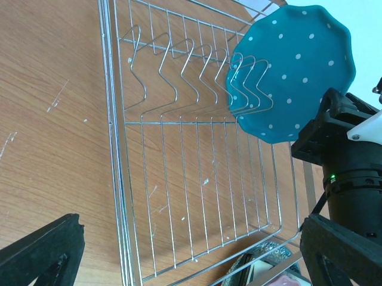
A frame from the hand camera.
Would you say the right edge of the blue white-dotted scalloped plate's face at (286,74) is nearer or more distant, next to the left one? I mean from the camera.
nearer
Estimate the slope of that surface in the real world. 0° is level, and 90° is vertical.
82°
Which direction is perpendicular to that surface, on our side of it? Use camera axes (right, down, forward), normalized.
[-0.69, 0.09, -0.71]
